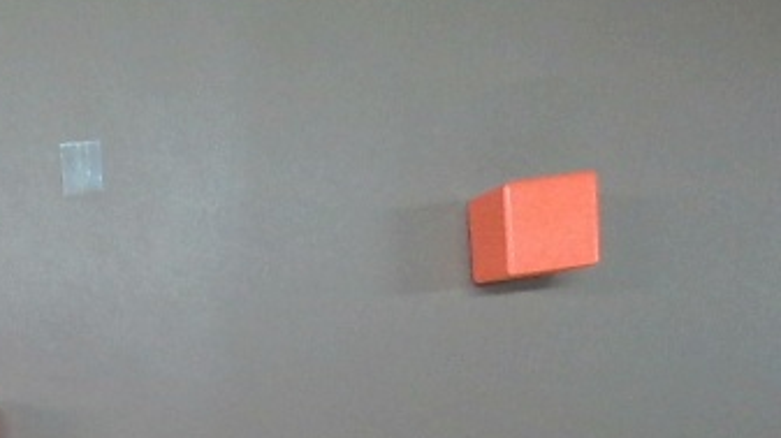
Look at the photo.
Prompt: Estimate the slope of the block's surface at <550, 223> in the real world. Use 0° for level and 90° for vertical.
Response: 8 degrees

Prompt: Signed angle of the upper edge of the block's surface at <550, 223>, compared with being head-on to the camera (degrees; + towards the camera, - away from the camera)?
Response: -3

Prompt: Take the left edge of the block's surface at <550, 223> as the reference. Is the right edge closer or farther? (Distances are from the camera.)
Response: farther

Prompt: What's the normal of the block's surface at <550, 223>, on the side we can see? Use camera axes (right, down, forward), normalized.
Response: (0.19, -0.07, -0.98)

